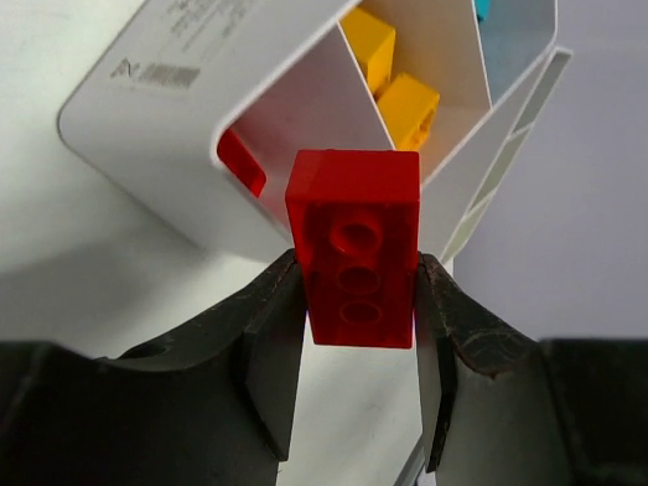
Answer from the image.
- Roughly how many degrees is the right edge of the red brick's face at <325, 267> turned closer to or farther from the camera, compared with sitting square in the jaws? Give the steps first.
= Normal (right, down, forward): [-0.15, 0.71, -0.69]
Line between the fingertips: [0.99, 0.01, -0.12]
Result: closer to the camera by 4 degrees
